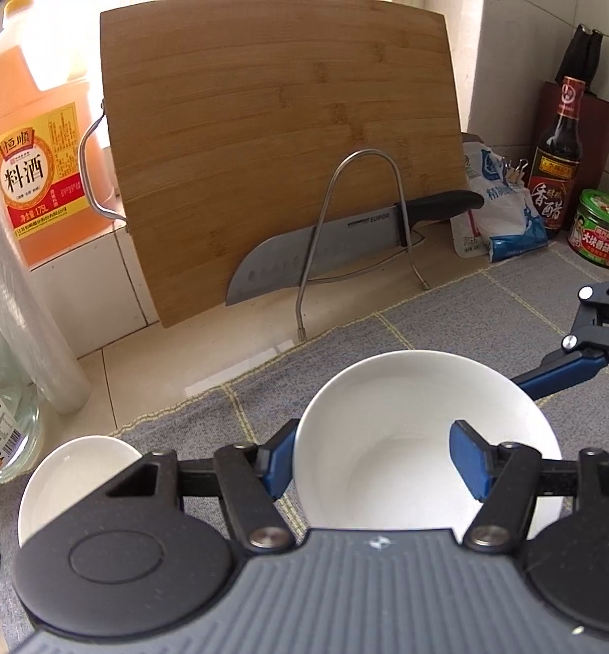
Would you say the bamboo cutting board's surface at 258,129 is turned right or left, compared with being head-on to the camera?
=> right
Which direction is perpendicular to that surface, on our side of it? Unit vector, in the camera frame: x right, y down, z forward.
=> [0.49, 0.28, -0.83]
